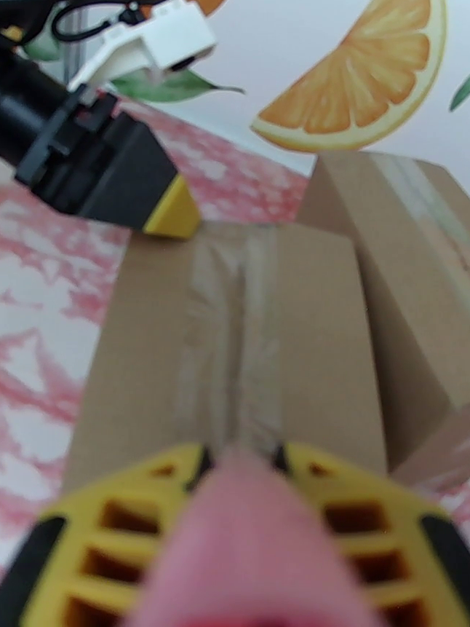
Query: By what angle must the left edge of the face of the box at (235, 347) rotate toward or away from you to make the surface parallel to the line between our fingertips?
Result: Turn it away from me by 11 deg
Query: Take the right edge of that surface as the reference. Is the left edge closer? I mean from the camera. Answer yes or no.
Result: Yes
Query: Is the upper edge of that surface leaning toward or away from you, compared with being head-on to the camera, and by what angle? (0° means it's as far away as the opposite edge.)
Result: Away from me by 40 deg
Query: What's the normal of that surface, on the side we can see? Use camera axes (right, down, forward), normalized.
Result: (0.17, -0.68, -0.71)
